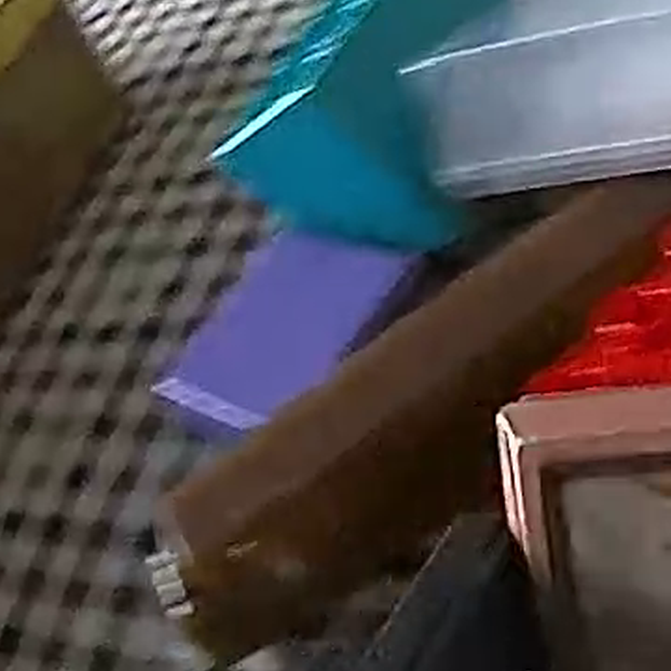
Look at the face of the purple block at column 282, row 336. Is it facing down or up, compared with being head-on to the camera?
up
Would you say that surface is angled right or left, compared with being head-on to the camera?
left
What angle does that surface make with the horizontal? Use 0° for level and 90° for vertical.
1°
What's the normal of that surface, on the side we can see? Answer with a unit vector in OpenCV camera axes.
x=-0.48, y=-0.63, z=-0.61
